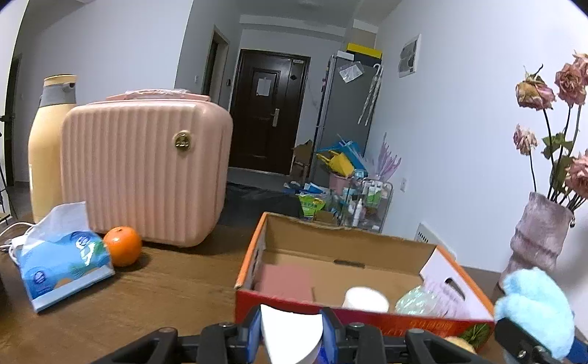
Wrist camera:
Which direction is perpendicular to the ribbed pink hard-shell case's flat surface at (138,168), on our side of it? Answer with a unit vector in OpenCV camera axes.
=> (0.04, 0.22, -0.97)
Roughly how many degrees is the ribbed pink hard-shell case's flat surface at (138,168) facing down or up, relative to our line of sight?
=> Down by 12 deg.
